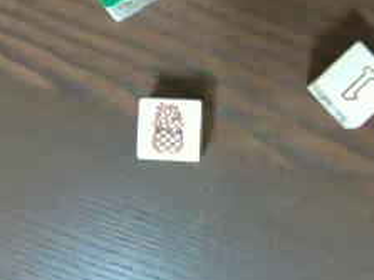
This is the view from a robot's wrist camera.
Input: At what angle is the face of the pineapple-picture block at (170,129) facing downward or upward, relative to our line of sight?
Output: 0°.
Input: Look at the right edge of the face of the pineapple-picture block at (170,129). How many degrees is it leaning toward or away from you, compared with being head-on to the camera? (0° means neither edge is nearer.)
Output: 7° toward me.
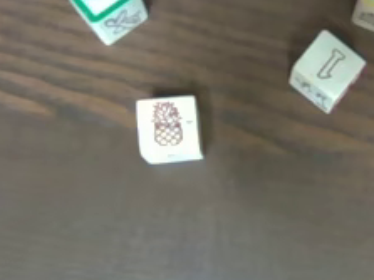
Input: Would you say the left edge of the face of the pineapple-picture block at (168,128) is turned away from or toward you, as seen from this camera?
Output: Away from me.
